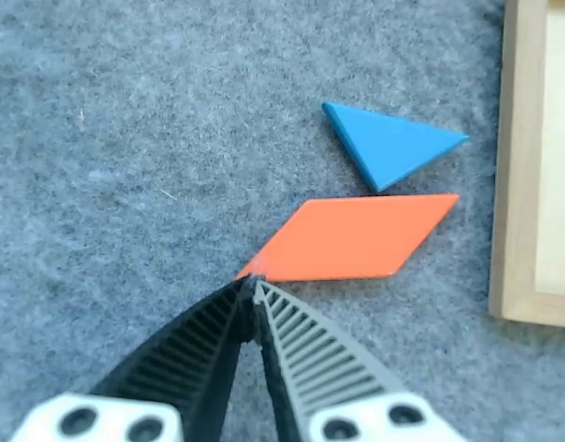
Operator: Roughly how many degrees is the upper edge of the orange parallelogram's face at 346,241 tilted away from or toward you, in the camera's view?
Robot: 3 deg away.
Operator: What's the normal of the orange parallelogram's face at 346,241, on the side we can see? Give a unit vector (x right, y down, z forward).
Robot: x=0.02, y=-0.10, z=-0.99
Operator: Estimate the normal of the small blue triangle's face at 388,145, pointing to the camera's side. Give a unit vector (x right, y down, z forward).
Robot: x=0.01, y=-0.05, z=-1.00
